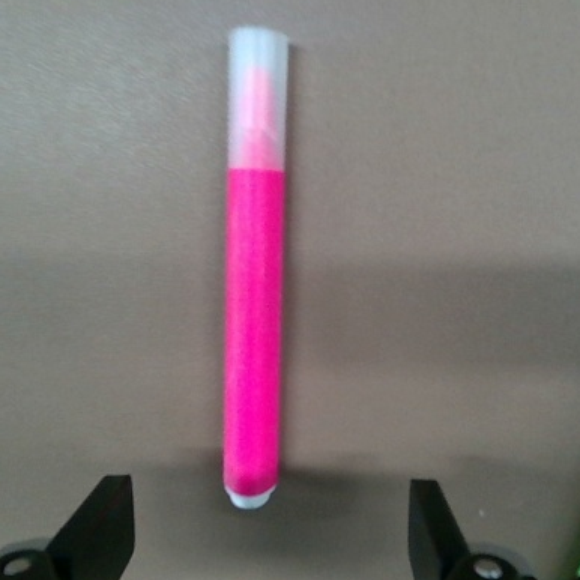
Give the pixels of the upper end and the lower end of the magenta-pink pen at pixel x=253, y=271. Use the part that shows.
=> x=261, y=28 and x=246, y=508
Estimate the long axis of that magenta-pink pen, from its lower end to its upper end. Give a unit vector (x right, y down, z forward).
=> (0.04, -0.99, -0.13)
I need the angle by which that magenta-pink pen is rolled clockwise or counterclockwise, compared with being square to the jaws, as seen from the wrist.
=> Clockwise by 3 deg
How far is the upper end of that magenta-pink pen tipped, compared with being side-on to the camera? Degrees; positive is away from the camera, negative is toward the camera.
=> -7
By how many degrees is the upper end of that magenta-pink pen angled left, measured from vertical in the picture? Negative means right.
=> -2
